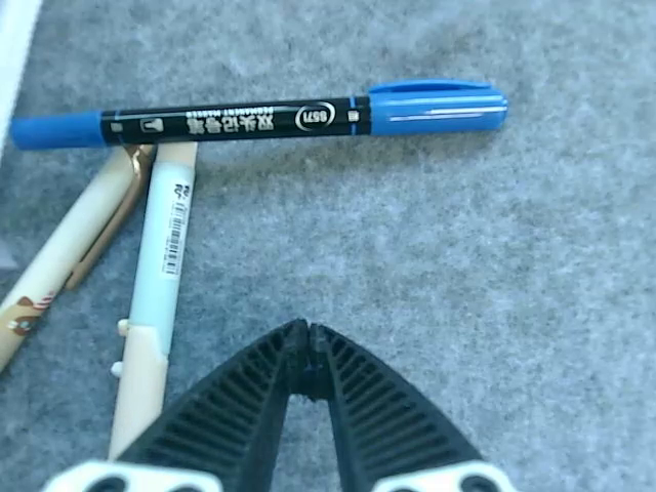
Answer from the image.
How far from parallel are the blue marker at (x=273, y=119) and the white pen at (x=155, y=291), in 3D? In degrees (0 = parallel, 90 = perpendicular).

79 deg

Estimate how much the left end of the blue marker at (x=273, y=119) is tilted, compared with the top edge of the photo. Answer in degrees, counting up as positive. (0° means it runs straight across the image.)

-4

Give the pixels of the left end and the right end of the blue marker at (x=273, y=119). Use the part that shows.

(x=12, y=138) and (x=507, y=102)

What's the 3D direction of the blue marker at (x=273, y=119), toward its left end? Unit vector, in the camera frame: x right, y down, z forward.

[-1.00, 0.09, -0.03]

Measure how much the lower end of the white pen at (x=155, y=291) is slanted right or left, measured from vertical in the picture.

8 deg left

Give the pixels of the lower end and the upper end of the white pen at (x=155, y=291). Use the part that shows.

(x=130, y=458) and (x=177, y=139)

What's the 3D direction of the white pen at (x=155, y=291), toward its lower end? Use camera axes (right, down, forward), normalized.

[-0.10, 0.99, -0.13]

